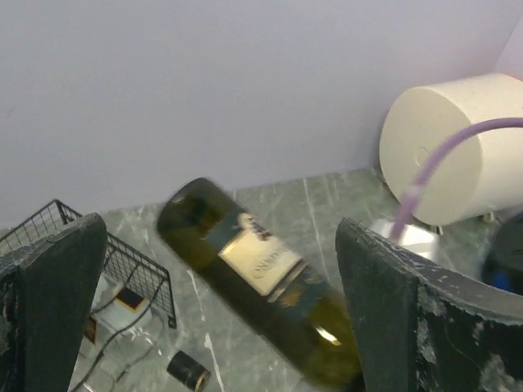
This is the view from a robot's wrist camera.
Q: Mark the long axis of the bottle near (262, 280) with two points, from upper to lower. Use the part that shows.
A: (177, 192) and (359, 382)
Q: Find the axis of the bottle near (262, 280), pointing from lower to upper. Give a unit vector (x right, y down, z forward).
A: [-0.71, -0.69, 0.18]
